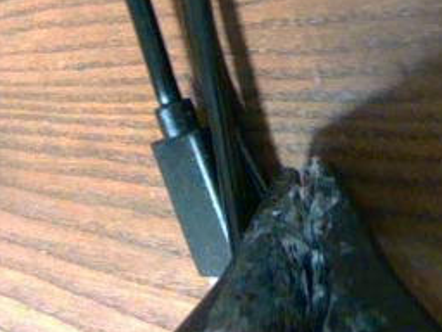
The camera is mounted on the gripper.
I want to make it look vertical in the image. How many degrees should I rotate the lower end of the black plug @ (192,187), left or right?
Turn it left by 15 degrees
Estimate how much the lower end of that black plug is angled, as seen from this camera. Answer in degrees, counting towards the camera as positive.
-7
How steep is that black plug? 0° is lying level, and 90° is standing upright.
1 degree
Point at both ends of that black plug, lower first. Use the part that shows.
(216,276) and (170,103)
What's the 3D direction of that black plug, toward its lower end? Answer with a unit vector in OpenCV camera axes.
x=0.27, y=0.96, z=0.10
